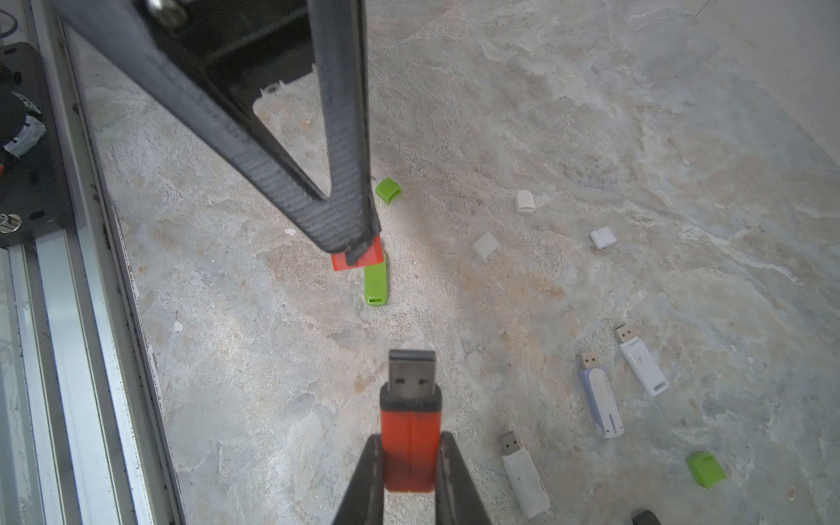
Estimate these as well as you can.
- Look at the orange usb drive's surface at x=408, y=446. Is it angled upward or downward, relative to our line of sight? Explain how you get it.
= Normal (right, down, forward): x=0.03, y=0.16, z=-0.99
Result: Downward.
